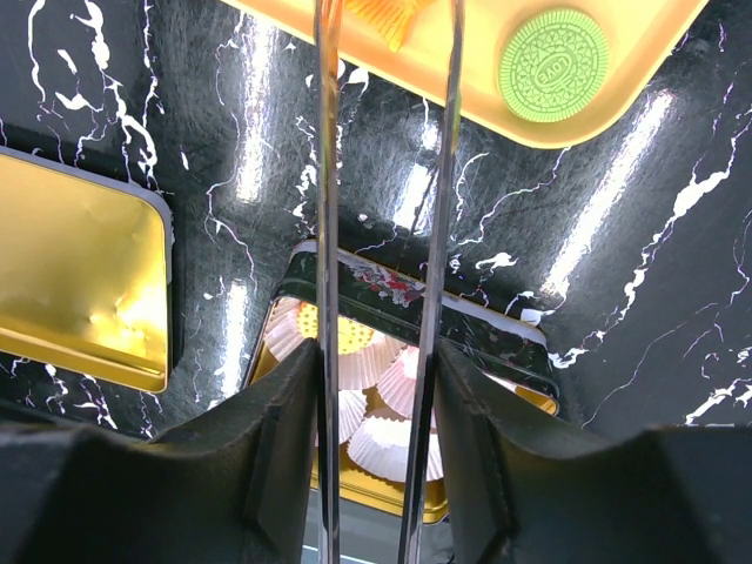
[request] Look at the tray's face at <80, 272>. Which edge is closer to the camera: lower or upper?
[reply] upper
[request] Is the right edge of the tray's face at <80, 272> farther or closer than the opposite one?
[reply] closer
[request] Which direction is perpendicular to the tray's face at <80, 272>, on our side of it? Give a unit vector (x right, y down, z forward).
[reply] x=-0.13, y=0.59, z=-0.80
